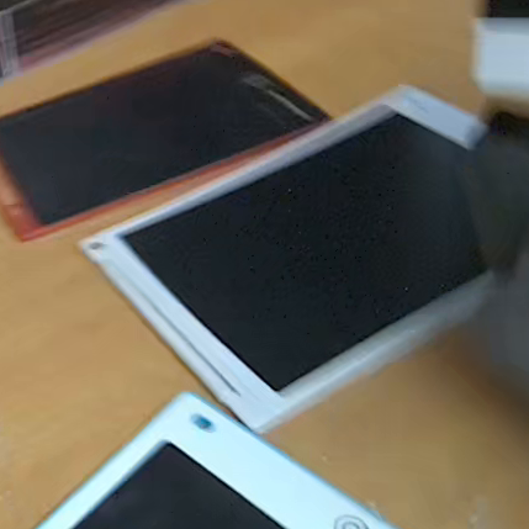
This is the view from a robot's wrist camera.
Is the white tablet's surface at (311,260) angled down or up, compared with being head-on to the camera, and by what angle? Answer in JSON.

{"direction": "up", "degrees": 48}

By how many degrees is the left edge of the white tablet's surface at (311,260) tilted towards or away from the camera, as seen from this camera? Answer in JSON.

{"direction": "towards", "degrees": 4}

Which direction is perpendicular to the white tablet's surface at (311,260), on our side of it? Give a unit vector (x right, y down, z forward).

x=0.02, y=-0.74, z=-0.67

